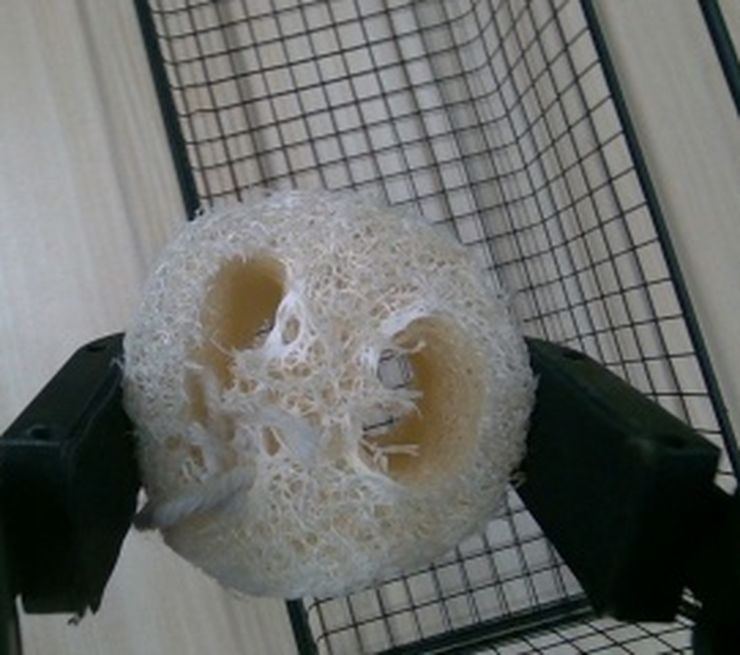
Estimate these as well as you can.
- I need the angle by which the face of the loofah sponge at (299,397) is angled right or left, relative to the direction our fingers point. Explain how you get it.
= Normal (right, down, forward): (0.18, -0.17, -0.97)
Fingers: (-0.17, -0.31, 0.94)
Result: 0°.
